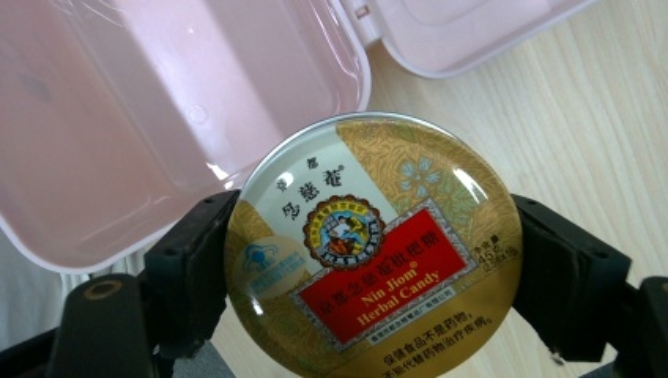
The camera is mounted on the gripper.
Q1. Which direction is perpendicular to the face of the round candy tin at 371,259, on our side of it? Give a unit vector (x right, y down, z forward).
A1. [-0.02, 0.21, -0.98]

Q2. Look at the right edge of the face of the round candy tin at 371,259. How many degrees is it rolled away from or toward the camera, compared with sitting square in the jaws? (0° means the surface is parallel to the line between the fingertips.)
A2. 1 deg toward

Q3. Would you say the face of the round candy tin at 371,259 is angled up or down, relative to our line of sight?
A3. down

